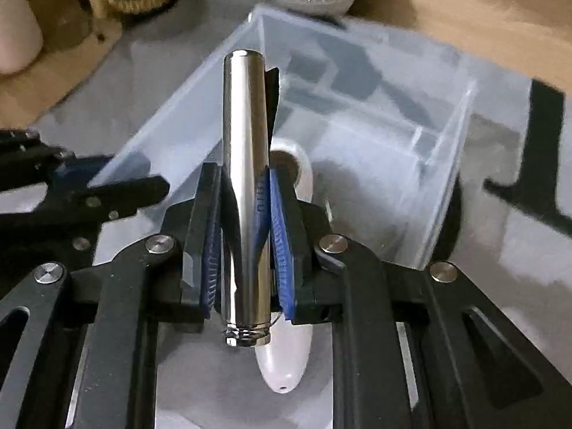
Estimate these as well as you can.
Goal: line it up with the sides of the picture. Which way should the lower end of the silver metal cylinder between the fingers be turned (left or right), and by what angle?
0°
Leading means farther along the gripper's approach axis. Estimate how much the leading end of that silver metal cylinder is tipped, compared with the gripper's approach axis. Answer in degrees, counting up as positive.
51
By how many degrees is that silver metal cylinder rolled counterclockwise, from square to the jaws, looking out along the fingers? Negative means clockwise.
1
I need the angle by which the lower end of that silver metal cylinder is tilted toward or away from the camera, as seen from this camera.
8° toward the camera
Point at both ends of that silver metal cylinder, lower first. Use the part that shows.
(245,346) and (243,50)
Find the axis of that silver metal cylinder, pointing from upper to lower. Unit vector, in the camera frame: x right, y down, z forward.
(0.04, 1.00, -0.07)
